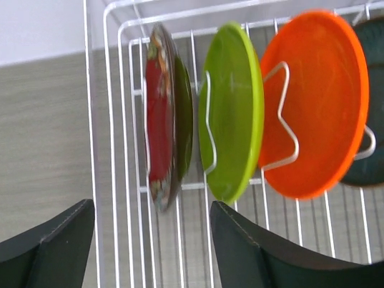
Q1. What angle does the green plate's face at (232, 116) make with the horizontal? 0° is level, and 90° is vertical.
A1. 74 deg

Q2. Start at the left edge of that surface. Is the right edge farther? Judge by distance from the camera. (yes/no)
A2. No

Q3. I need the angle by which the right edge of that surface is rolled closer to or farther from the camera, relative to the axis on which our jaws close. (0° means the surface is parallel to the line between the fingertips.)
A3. 83 deg closer to the camera

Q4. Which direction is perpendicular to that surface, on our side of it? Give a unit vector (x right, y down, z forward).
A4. (-0.97, 0.01, -0.24)

